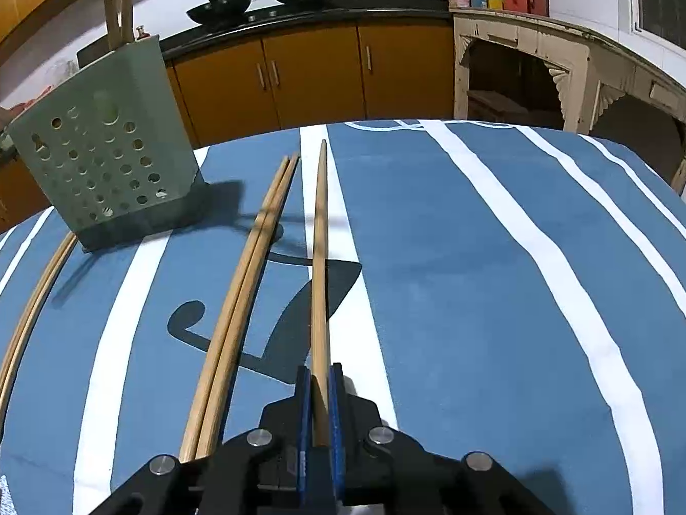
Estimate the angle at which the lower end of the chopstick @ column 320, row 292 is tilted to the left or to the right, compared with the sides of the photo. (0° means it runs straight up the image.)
left by 1 deg
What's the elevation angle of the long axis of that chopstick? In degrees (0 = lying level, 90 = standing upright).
2 deg
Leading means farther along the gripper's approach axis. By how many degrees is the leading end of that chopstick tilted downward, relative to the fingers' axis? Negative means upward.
-34
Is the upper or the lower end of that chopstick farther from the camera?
upper
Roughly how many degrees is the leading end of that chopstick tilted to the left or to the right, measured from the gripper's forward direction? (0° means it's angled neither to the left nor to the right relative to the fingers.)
right by 1 deg
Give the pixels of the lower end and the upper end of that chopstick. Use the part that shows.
column 318, row 445 and column 322, row 139
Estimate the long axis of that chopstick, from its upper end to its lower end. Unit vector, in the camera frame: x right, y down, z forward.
[0.04, 0.67, -0.74]
